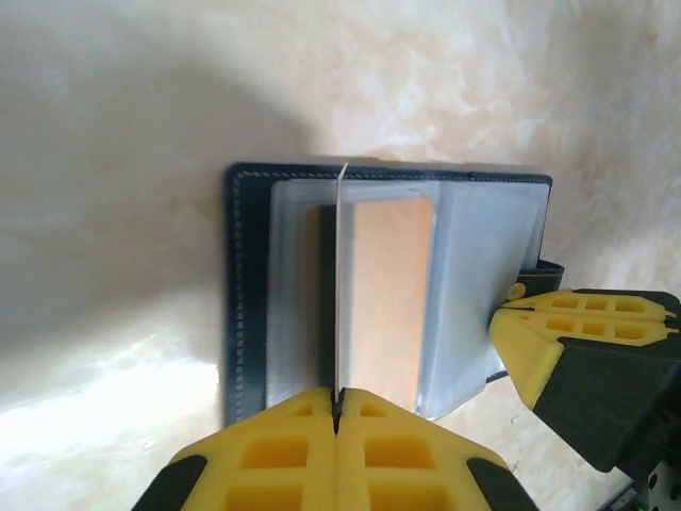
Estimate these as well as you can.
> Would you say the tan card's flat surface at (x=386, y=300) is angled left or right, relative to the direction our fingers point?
Right
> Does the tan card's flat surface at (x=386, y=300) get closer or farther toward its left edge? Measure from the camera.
Closer
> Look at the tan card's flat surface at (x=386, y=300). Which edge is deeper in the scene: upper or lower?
Lower
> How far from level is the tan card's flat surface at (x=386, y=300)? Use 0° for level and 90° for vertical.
2 degrees
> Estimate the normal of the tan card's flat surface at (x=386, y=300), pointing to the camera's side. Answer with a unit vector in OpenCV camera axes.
[0.59, 0.19, -0.78]
